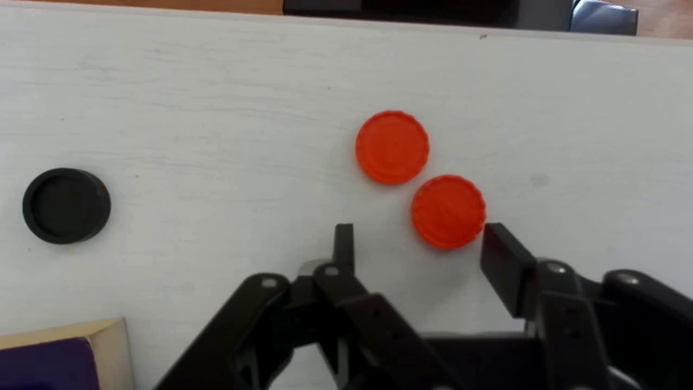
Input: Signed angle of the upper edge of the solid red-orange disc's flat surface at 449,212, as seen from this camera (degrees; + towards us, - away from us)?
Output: -2
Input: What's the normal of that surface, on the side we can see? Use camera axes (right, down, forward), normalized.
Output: [0.03, -0.07, -1.00]
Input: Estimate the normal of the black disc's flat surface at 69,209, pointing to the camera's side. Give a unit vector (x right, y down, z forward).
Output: [0.03, -0.02, -1.00]
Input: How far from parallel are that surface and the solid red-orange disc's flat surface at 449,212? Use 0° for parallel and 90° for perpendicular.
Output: 3 degrees.
